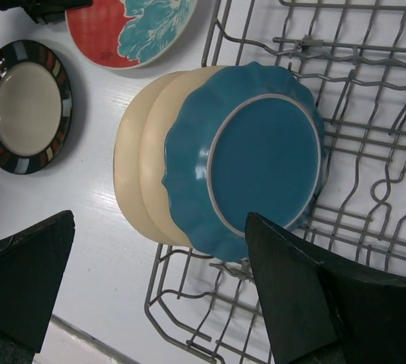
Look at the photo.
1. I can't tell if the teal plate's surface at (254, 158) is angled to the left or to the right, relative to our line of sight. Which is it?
Right.
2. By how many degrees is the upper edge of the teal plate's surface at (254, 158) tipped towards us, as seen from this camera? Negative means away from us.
7
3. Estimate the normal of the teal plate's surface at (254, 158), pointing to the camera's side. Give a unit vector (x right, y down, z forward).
[0.50, 0.15, -0.86]
